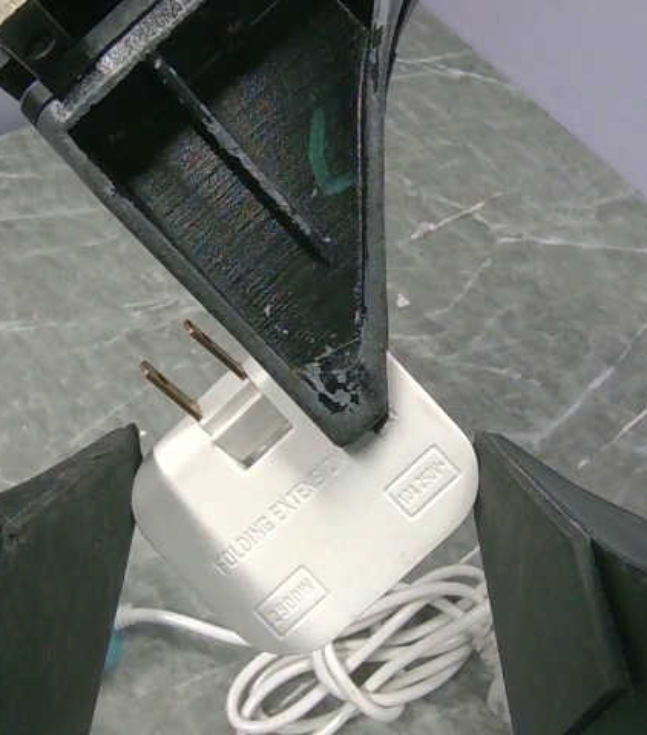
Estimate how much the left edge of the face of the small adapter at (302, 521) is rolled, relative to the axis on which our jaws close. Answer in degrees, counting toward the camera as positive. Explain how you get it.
Normal (right, down, forward): [-0.02, -0.05, -1.00]
Line between the fingertips: [1.00, 0.00, -0.03]
Result: 1
